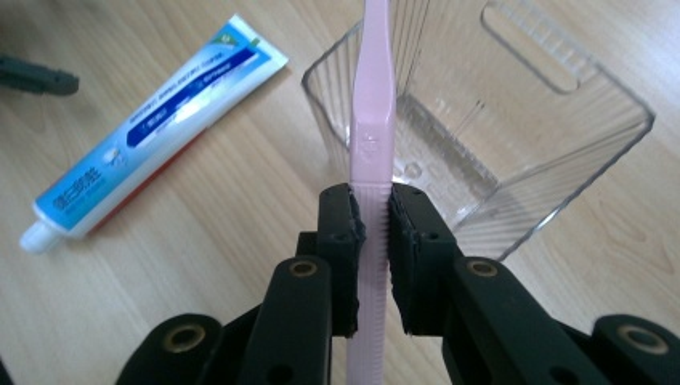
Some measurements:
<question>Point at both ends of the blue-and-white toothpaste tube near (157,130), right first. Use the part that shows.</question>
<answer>(266,33) and (24,248)</answer>
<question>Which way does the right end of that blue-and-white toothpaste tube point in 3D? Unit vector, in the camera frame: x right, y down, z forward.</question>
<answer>x=0.65, y=-0.72, z=0.24</answer>
